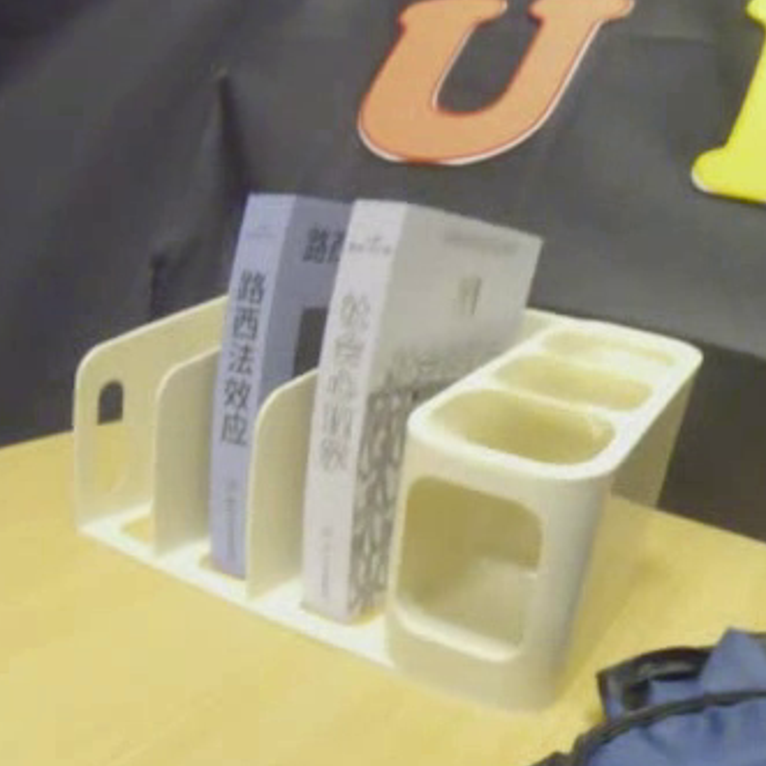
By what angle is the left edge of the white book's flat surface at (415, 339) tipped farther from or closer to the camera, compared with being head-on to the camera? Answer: 59 degrees closer
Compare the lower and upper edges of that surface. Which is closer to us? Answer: Upper
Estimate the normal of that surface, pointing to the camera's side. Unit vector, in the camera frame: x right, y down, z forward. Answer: x=0.83, y=0.18, z=-0.53
